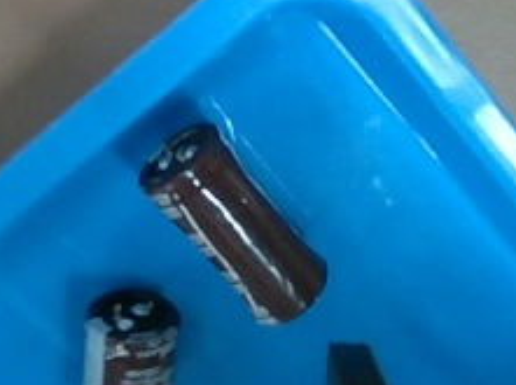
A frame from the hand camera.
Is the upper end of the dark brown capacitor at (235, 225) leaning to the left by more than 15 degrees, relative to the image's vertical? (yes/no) yes
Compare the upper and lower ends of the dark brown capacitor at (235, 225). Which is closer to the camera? upper
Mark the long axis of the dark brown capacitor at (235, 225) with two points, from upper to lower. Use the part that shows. (167, 143) and (305, 310)
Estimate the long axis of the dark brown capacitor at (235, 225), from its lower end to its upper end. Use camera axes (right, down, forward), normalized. [-0.56, -0.70, -0.44]
